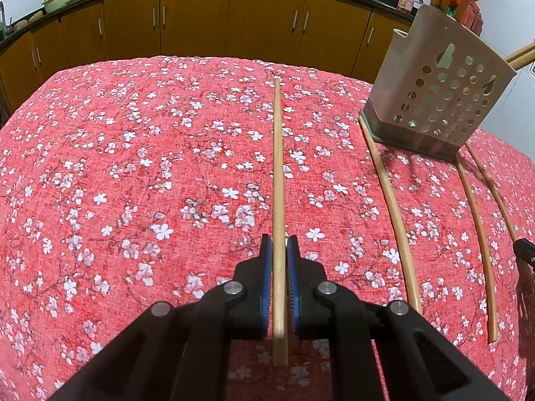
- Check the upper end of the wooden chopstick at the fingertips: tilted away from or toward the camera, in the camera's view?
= Away from the camera
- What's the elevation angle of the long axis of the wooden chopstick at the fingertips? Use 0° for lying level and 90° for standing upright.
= 5 degrees
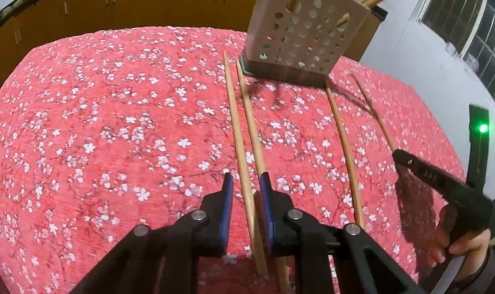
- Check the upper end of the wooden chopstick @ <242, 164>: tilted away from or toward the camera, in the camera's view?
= Away from the camera
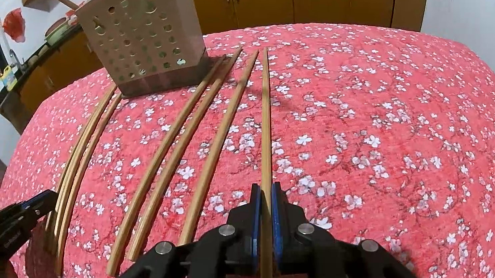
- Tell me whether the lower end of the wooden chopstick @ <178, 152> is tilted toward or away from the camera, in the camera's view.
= Toward the camera
